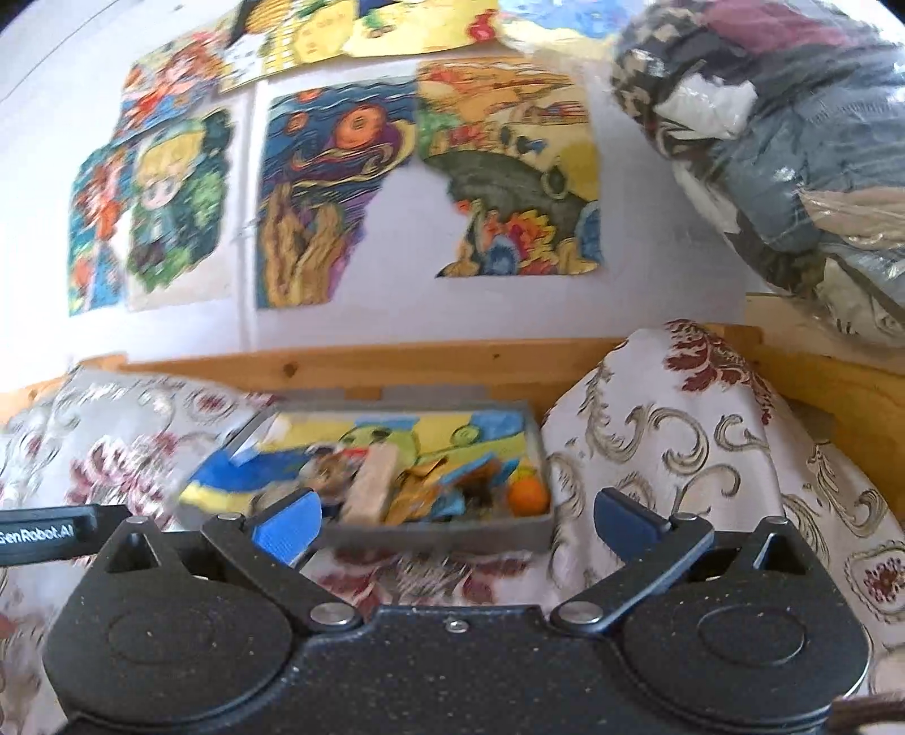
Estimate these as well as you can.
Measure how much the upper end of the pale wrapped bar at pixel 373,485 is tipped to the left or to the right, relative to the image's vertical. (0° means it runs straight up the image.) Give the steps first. Ends: upper 390,442; lower 356,529
Result: to the right by 22°
